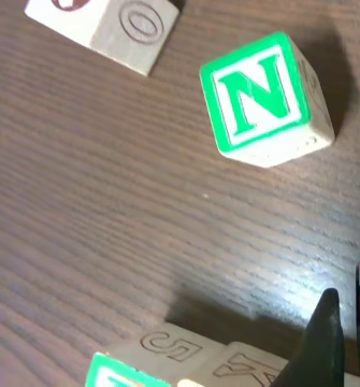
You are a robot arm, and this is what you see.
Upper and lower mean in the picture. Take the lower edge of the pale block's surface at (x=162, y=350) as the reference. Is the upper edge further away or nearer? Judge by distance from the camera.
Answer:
Further away.
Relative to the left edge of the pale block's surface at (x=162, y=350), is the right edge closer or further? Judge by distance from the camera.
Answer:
Further.
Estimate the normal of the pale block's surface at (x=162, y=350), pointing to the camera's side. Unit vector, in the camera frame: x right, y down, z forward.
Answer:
[0.20, -0.98, -0.04]
